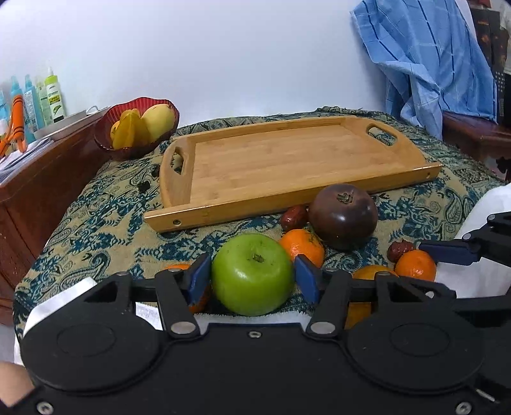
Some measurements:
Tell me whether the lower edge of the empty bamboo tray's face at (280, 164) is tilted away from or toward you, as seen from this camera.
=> Toward me.
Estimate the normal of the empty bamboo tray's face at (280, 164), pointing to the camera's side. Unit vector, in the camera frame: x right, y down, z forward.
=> [-0.08, -0.82, -0.57]
